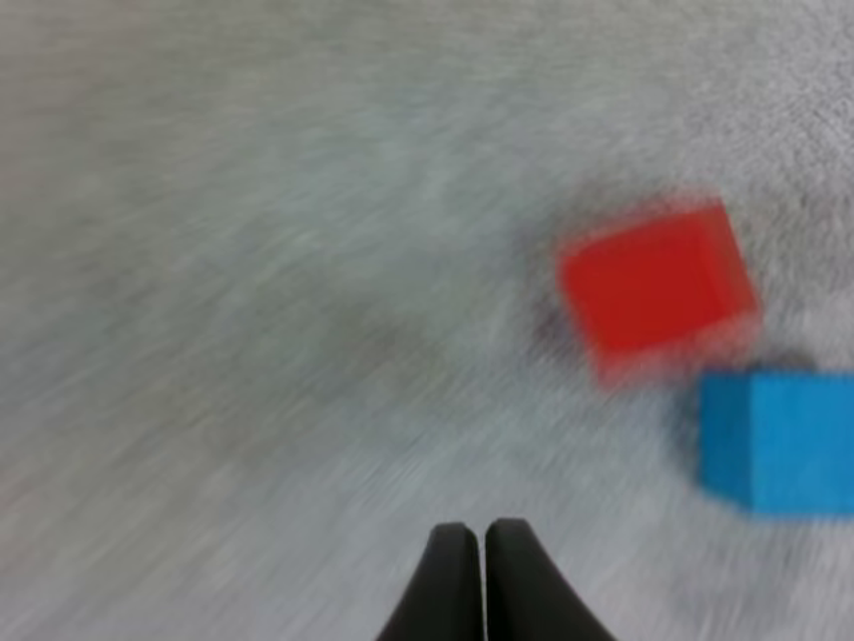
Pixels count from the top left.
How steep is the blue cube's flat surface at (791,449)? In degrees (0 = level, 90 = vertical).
9°
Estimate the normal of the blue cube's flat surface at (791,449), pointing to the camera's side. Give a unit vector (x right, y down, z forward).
x=-0.02, y=-0.12, z=-0.99
